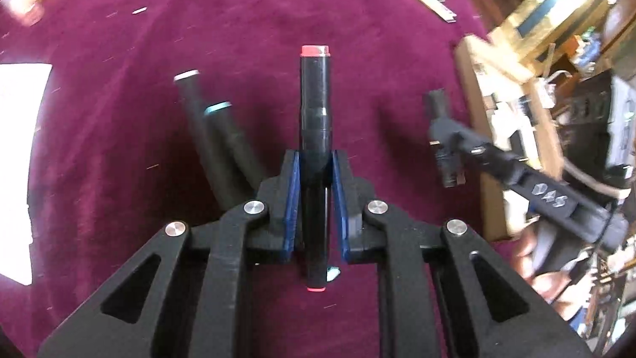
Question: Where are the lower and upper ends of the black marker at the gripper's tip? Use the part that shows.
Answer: (x=316, y=291) and (x=315, y=45)

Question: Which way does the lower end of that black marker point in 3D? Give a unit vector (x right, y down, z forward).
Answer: x=0.01, y=0.98, z=0.19

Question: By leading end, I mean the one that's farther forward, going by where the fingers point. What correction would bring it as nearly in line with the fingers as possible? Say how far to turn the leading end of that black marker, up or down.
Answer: turn it down by 66°

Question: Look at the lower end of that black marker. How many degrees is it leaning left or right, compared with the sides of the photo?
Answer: 0°

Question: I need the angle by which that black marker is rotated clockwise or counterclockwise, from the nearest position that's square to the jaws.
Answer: counterclockwise by 1°

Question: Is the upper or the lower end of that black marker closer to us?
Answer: the upper end

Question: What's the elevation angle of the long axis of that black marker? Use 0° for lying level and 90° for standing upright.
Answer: 24°

